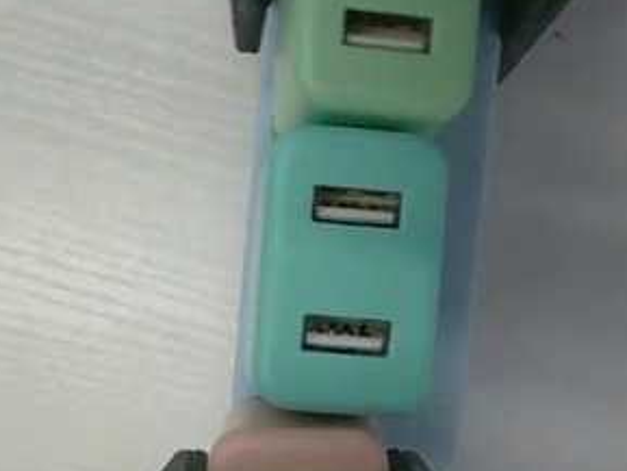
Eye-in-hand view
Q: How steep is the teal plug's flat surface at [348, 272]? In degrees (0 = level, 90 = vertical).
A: 11 degrees.
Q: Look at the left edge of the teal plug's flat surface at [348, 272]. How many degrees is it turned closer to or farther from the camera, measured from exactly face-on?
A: Closer to the camera by 7 degrees.
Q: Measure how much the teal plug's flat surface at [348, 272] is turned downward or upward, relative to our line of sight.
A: Upward by 3 degrees.
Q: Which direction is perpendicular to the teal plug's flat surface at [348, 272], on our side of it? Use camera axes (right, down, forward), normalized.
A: [0.08, -0.09, -0.99]
